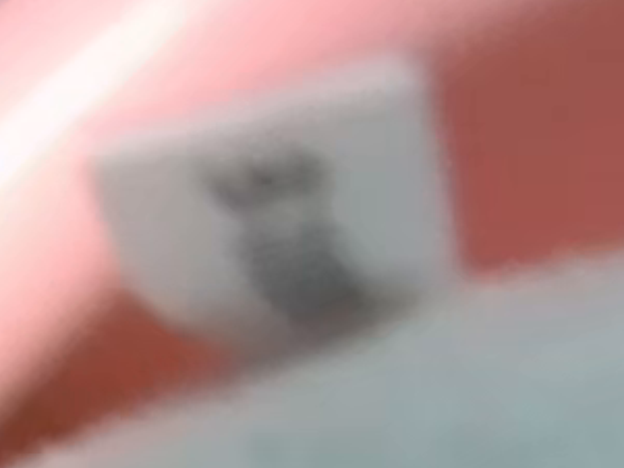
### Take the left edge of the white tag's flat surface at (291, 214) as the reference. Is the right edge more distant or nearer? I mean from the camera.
More distant

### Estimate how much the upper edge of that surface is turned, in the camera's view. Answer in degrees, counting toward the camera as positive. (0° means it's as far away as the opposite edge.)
16

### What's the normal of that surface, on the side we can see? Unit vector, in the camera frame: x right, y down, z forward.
[0.19, 0.28, -0.94]

